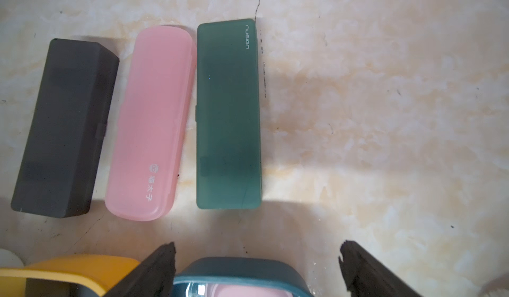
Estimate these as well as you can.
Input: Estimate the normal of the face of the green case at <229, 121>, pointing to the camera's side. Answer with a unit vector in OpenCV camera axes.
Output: x=-0.11, y=-0.14, z=-0.98
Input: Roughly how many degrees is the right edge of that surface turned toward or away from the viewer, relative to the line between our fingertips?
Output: 6° toward
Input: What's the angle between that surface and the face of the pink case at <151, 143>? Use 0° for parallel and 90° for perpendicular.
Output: 4°
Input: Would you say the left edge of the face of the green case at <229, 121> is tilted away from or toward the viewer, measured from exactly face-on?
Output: away
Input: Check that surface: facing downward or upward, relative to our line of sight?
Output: up
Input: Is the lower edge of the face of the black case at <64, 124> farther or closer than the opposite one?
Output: closer
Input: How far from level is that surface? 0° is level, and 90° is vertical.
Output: 1°
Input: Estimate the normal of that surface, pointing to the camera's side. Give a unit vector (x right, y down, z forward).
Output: x=-0.06, y=-0.15, z=-0.99
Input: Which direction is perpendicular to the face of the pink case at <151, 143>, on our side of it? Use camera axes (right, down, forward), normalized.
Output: x=-0.05, y=-0.17, z=-0.98
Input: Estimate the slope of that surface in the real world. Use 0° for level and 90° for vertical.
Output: 2°
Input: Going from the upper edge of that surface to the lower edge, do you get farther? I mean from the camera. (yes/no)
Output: no
